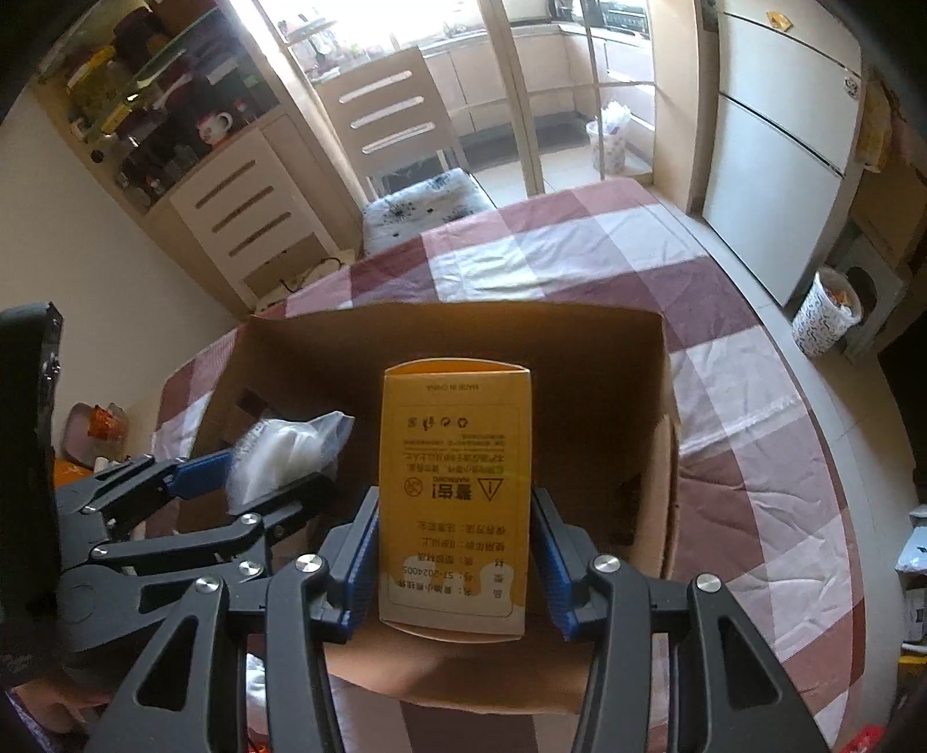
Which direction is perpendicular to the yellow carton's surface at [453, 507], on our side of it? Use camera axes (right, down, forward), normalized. (-0.19, -0.24, -0.95)
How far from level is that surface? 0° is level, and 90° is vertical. 15 degrees
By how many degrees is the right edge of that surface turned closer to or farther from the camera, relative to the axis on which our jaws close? Closer by 12 degrees
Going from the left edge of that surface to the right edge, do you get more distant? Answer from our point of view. No
